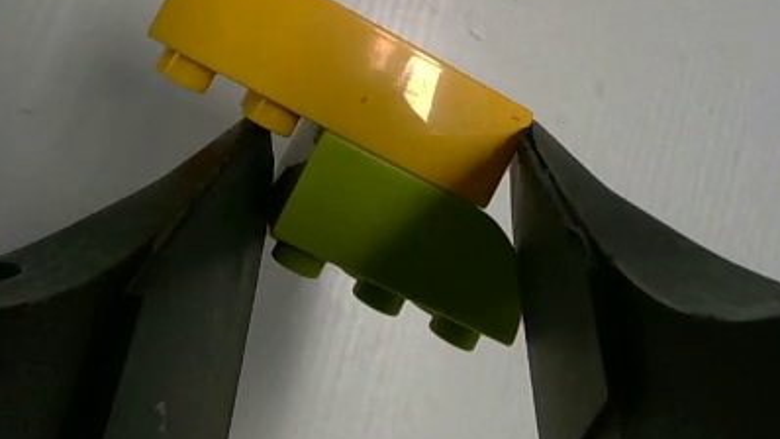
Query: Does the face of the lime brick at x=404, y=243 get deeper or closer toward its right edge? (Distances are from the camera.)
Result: deeper
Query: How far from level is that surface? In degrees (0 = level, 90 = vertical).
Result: 8 degrees
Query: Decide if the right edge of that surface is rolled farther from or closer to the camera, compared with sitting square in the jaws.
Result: farther
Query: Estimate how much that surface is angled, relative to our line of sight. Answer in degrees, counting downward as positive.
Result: 12
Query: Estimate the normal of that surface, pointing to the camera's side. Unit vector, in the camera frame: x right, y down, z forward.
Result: x=0.15, y=0.18, z=-0.97
